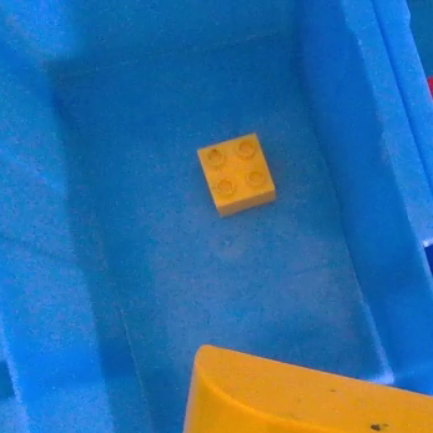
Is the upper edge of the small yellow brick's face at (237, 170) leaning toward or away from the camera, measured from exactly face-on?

Away from the camera.

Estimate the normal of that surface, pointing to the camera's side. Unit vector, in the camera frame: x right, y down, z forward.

x=-0.14, y=-0.16, z=-0.98

